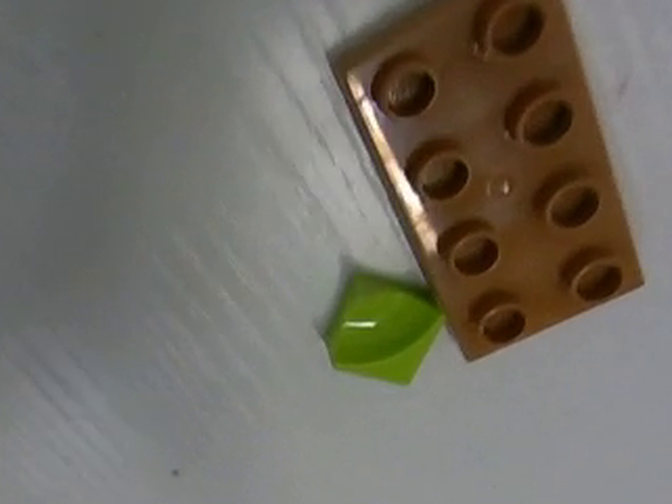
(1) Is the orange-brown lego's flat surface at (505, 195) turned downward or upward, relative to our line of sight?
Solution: Down.
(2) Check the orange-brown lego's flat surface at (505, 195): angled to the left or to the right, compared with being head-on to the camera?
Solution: Right.
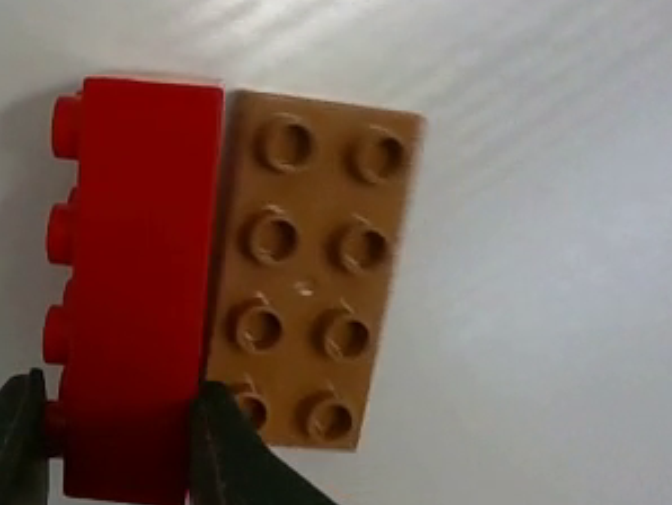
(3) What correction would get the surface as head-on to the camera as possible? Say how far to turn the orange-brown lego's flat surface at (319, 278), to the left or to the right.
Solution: Turn it 18° left.
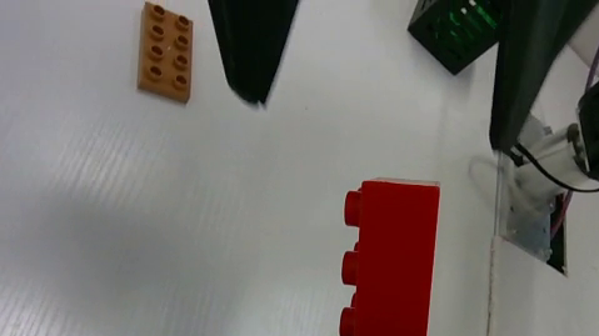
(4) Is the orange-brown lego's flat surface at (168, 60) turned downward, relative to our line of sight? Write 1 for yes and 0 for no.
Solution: 0
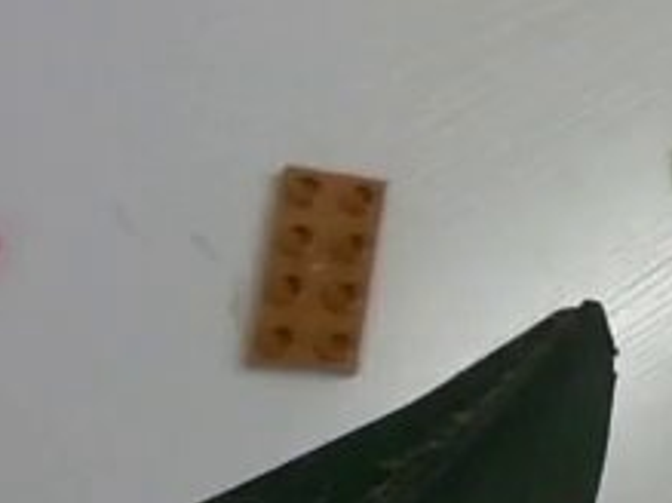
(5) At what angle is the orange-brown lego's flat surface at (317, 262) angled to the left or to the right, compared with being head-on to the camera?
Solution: 6° right.
